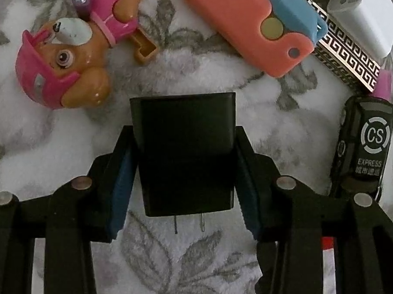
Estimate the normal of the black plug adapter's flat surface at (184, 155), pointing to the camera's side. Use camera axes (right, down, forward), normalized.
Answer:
[0.10, 0.27, -0.96]
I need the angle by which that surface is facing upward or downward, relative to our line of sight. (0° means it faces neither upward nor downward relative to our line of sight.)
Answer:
18 degrees down.
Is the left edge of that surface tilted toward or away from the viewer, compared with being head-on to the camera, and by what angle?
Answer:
3 degrees toward.
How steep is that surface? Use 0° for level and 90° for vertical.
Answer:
8 degrees.
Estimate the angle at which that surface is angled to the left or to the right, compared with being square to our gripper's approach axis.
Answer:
1 degree right.
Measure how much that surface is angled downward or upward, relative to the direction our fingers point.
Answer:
17 degrees up.
